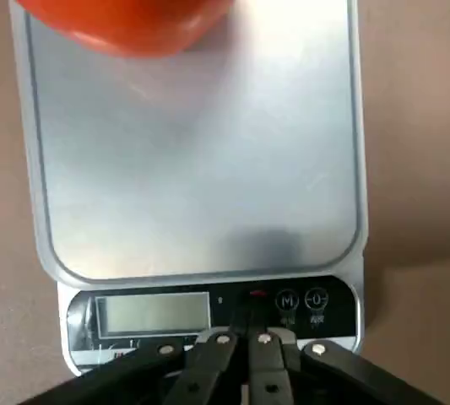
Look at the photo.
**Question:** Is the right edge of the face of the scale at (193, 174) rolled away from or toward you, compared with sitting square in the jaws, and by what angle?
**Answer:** 5° away from me.

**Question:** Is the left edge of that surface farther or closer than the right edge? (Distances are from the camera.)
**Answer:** Farther.

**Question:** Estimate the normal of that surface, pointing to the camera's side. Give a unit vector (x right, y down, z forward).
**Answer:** x=-0.07, y=0.05, z=-1.00

